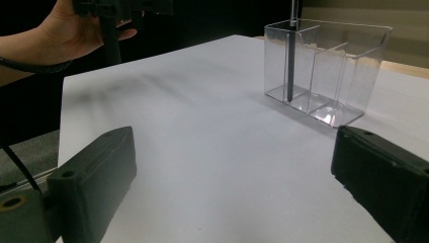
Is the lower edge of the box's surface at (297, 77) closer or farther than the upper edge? Farther.
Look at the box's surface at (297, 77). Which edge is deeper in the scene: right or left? The left edge.
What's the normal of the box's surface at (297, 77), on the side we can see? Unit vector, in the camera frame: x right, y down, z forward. x=-0.84, y=0.38, z=-0.39
